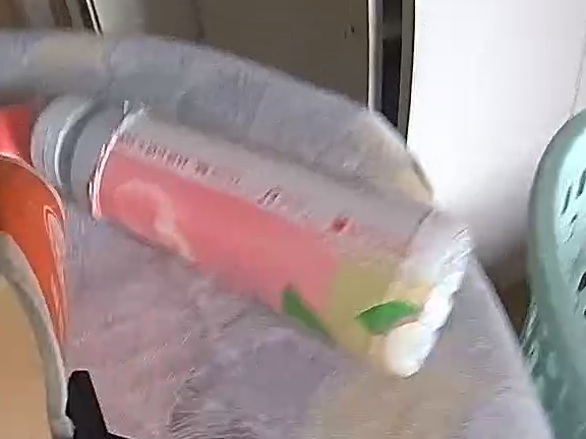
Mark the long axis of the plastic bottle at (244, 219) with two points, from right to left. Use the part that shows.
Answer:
(447, 317) and (33, 130)
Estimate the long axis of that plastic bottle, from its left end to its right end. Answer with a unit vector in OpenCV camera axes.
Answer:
x=0.84, y=0.35, z=-0.40
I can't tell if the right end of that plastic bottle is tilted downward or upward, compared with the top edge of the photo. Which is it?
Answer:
down
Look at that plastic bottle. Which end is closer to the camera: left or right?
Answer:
right
